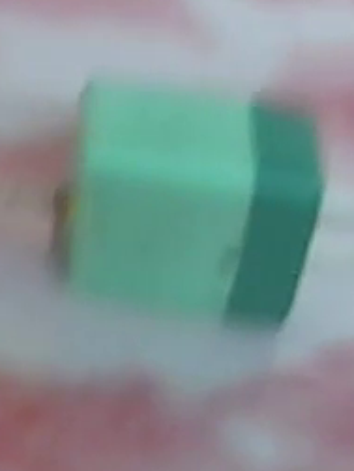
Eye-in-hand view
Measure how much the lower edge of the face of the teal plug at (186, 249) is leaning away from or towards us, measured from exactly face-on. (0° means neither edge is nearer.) Away by 49 deg.
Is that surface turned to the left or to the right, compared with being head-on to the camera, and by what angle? Left by 4 deg.
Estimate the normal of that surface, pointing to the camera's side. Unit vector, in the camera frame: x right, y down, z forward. x=-0.05, y=0.75, z=-0.66
